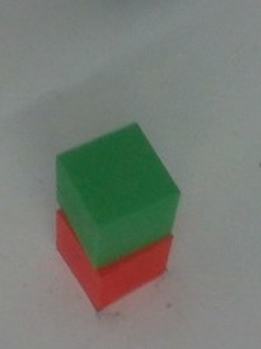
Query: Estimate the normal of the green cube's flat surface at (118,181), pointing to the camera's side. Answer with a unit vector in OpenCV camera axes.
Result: x=0.05, y=-0.46, z=-0.89
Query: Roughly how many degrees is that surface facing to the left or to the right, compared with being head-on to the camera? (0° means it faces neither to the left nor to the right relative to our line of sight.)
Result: 2° to the right
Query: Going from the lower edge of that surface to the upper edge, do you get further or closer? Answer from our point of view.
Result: further
